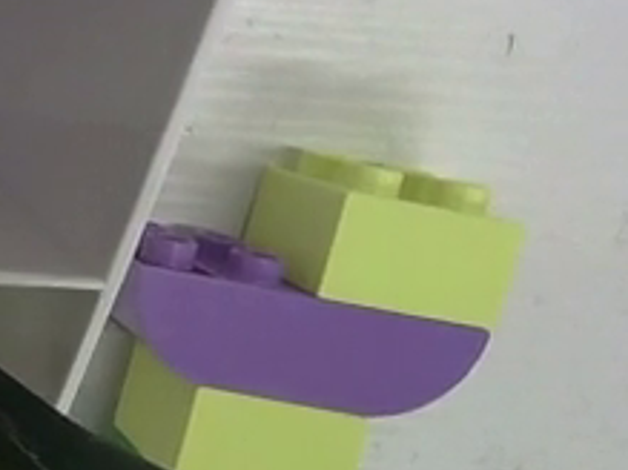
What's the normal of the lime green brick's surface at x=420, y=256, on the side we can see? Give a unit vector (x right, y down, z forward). (0.41, 0.22, -0.88)
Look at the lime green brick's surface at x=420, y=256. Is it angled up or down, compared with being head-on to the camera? down
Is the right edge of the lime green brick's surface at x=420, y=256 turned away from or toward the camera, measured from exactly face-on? away
